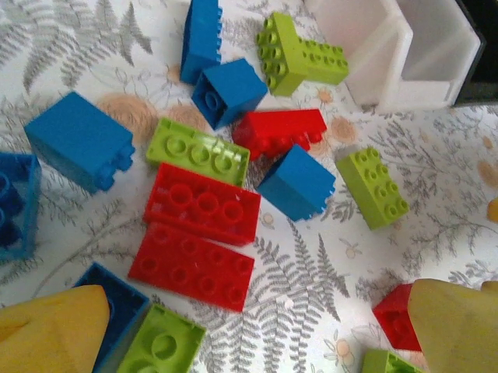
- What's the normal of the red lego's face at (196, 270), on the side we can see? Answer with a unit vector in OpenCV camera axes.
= (0.41, -0.33, -0.85)
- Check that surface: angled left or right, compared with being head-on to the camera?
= Right.
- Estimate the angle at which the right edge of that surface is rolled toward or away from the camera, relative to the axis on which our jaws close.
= Away from the camera by 26 deg.
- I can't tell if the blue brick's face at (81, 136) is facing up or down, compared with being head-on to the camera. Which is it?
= Up.
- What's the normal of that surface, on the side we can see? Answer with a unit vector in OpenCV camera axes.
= (0.40, -0.35, -0.85)
